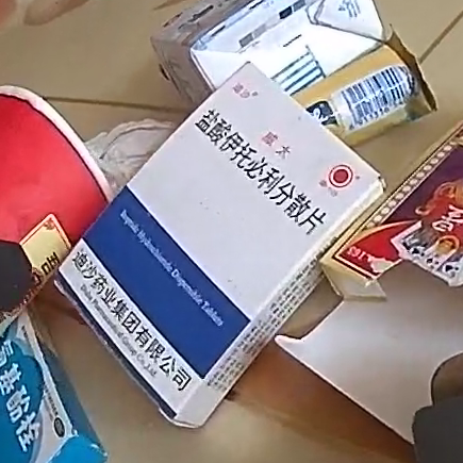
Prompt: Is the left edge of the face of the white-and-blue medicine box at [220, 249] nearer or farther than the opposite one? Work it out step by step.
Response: Normal (right, down, forward): (-0.31, -0.34, -0.89)
Result: farther

